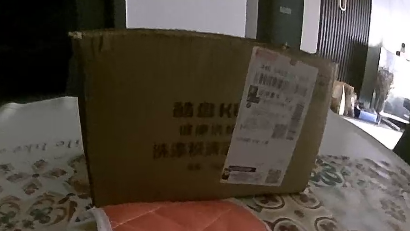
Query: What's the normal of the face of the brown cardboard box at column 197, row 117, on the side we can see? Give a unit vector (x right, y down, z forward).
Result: x=0.36, y=0.33, z=-0.87
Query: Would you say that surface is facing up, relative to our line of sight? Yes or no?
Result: no
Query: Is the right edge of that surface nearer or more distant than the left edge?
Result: more distant
